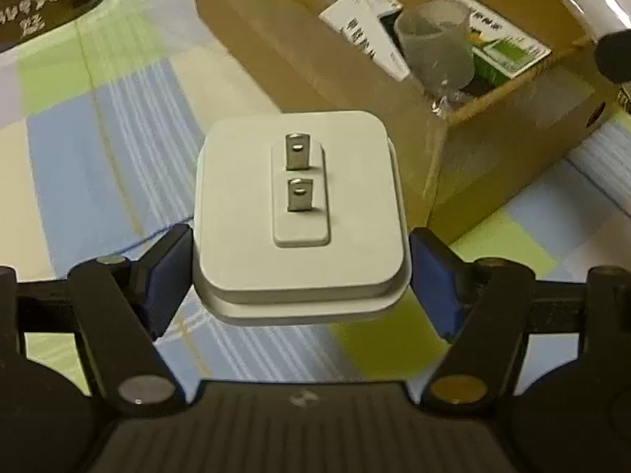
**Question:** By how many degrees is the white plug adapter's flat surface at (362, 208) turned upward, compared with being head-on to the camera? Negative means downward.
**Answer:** 24

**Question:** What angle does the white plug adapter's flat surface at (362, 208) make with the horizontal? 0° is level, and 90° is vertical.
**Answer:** 11 degrees

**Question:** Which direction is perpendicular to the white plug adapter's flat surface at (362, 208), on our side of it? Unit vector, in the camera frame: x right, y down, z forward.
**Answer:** (0.03, -0.36, -0.93)

